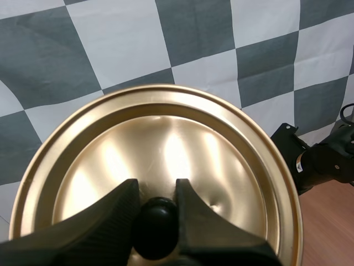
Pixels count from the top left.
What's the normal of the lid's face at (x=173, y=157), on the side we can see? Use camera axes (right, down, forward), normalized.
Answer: [-0.01, -0.17, -0.98]
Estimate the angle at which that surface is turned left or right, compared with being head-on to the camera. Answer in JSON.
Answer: {"direction": "left", "degrees": 1}
